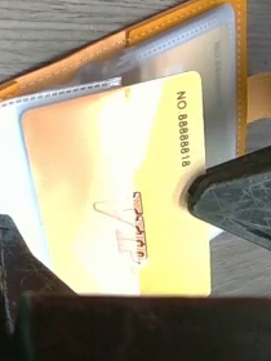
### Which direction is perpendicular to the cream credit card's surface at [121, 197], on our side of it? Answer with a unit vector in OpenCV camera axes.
[0.43, 0.34, -0.84]

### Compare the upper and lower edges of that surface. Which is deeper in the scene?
lower

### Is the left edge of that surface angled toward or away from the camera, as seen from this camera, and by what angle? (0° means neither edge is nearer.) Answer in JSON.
{"direction": "toward", "degrees": 26}

